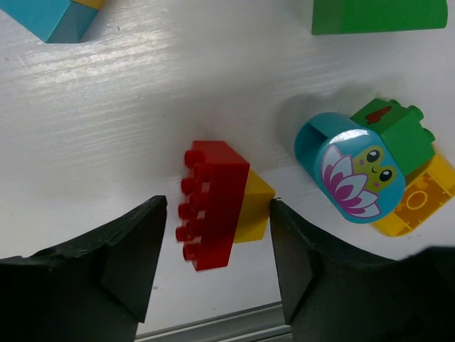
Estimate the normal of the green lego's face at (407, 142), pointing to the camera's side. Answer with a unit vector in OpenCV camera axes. [0.11, 0.39, -0.91]
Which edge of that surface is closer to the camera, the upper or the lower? upper
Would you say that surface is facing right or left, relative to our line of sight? right
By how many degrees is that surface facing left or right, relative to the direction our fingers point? right by 8 deg
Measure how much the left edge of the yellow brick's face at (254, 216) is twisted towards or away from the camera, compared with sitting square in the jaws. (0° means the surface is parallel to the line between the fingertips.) towards by 18 deg
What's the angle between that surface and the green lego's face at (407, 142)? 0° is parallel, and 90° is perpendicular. 11 deg
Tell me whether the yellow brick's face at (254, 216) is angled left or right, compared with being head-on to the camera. right
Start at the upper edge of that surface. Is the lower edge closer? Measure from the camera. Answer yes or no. no
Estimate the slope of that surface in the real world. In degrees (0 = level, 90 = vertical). 12 deg
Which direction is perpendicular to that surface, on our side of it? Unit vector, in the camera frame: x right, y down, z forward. [0.29, 0.41, -0.86]
